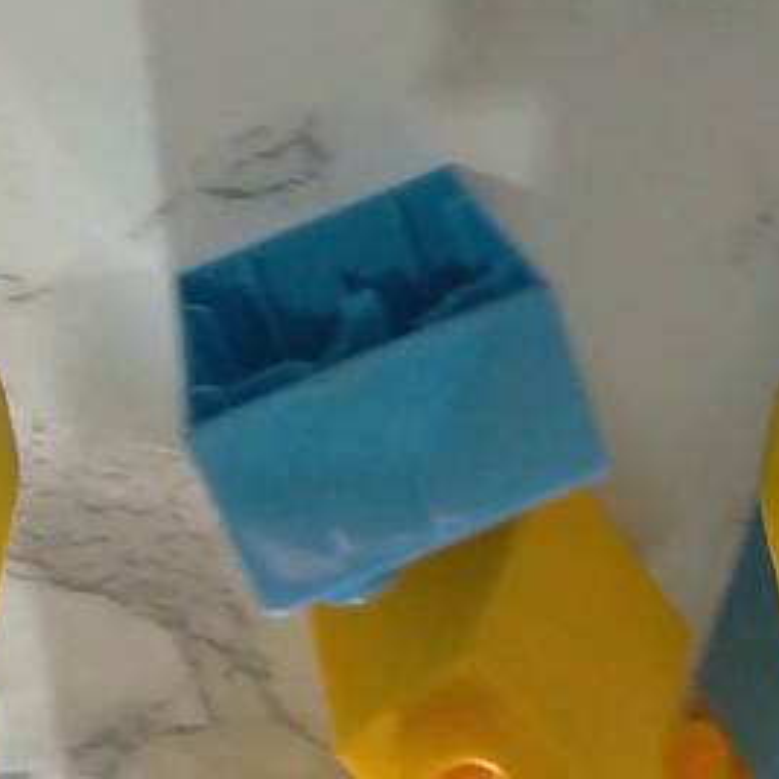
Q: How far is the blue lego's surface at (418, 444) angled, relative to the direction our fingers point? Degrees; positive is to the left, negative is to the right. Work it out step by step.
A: Normal (right, down, forward): [0.19, 0.46, -0.87]
Fingers: [0.01, -0.71, 0.71]
Result: -12
